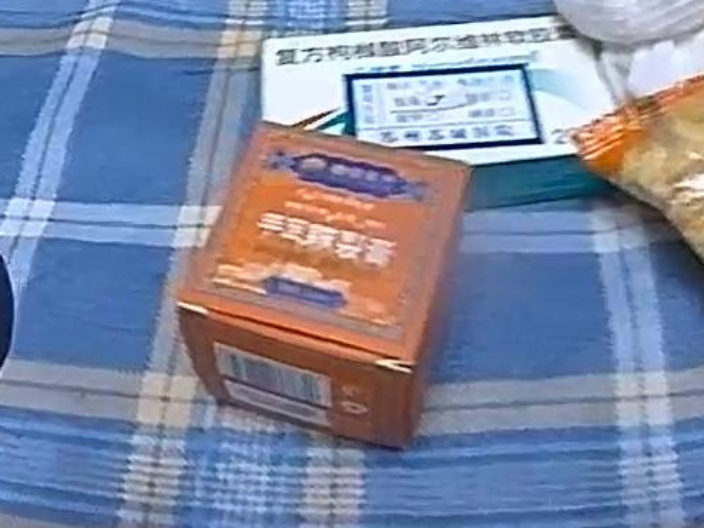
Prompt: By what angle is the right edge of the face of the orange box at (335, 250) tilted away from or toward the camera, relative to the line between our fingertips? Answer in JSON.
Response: {"direction": "none", "degrees": 0}

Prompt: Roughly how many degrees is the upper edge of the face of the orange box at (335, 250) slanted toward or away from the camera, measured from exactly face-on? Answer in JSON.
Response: {"direction": "away", "degrees": 33}

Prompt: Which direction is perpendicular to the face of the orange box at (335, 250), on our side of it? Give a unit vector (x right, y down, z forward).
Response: x=-0.01, y=-0.52, z=-0.85

